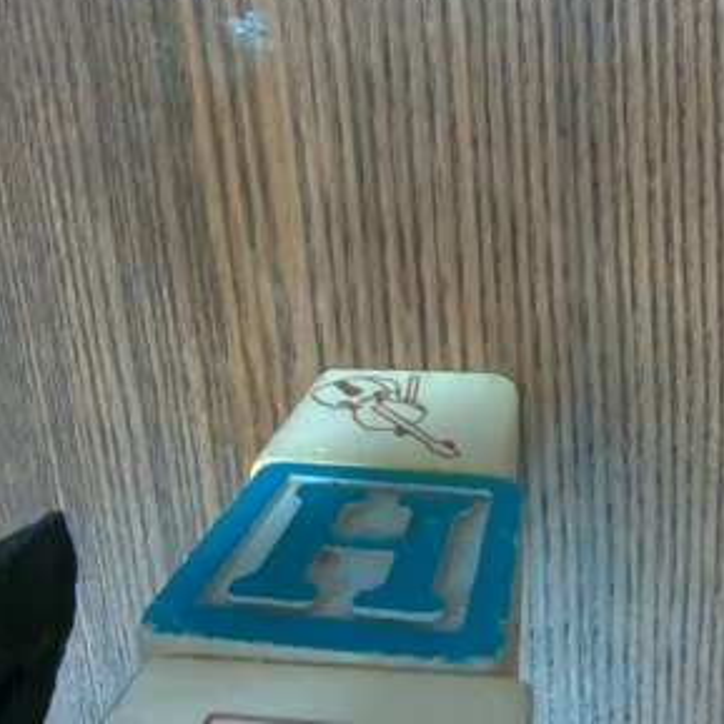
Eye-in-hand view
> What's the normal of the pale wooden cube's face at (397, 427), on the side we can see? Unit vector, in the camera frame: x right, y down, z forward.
[-0.03, -0.93, -0.36]
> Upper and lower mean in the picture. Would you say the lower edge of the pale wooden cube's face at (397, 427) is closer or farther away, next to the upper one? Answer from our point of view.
closer
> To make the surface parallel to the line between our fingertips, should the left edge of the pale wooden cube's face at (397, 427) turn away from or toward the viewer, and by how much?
0 deg
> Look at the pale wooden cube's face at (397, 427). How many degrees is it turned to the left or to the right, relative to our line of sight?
3 deg left
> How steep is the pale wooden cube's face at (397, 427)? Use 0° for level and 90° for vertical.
89 deg
